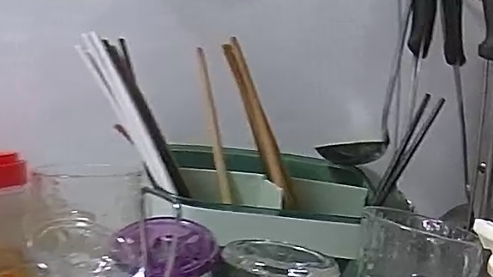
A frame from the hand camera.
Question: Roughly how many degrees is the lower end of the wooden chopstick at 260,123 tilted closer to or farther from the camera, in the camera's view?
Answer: 3° farther from the camera

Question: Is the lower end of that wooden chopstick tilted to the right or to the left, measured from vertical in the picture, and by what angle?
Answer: 21° to the right

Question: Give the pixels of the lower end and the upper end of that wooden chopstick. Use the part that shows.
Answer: 289,209 and 225,40

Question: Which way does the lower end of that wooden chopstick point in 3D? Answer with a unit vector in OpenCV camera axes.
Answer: (0.30, 0.95, 0.06)

